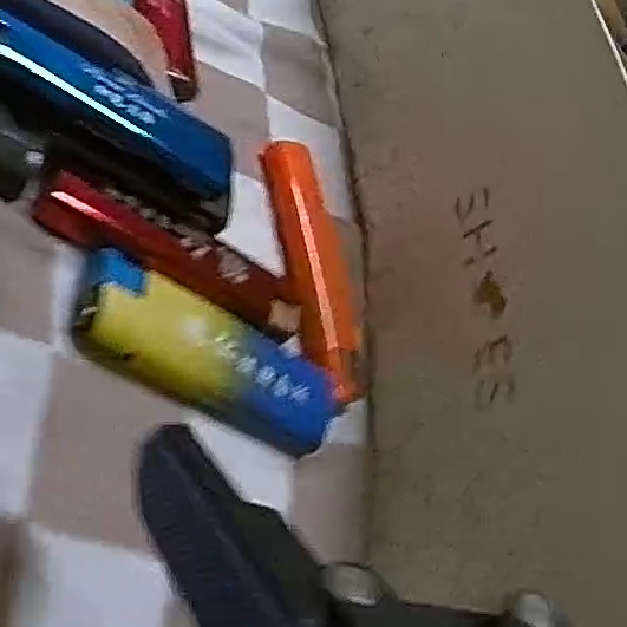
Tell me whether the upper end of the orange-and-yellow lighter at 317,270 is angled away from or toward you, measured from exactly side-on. away from me
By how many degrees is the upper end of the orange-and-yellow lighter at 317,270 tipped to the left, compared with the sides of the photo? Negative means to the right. 15
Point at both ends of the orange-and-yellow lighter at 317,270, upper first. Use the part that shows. 277,139 and 347,403
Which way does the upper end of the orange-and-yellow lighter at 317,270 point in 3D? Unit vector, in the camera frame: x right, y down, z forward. x=-0.25, y=-0.95, z=0.20
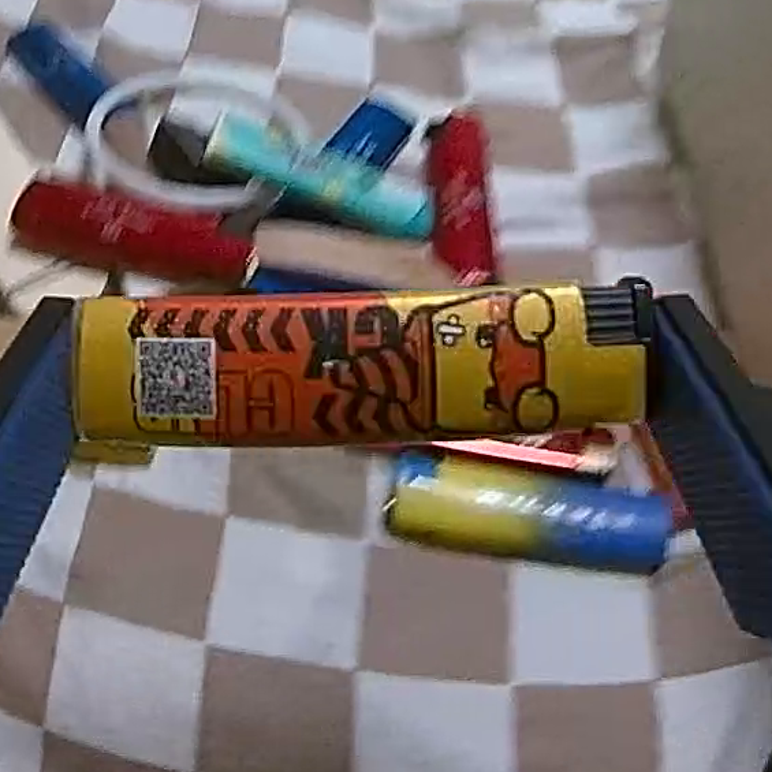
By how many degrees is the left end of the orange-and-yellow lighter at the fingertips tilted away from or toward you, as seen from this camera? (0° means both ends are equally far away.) 2° toward me
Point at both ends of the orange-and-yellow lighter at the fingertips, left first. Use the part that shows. 73,368 and 655,353
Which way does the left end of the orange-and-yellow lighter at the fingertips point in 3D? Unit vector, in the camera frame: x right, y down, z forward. x=-1.00, y=0.03, z=-0.05
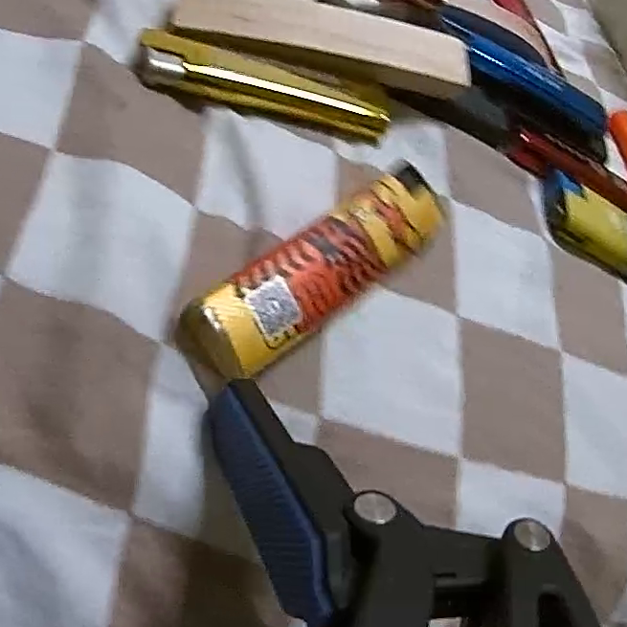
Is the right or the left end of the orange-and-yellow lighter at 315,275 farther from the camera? the right end
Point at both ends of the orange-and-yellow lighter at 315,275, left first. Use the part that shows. 195,360 and 429,184
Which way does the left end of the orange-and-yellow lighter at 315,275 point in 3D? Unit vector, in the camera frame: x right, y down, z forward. x=-0.68, y=0.50, z=-0.54
